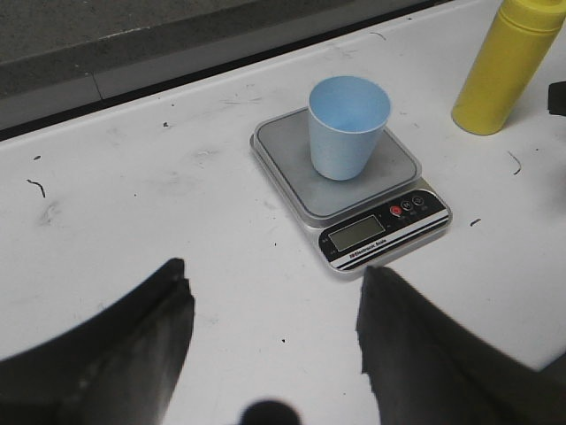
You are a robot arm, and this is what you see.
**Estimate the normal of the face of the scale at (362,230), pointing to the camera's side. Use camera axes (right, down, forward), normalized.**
(0.09, -0.48, -0.87)

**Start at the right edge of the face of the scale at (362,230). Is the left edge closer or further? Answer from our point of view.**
closer

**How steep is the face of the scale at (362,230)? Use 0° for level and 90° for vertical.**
6°

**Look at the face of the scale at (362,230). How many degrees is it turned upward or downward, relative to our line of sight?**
27° up

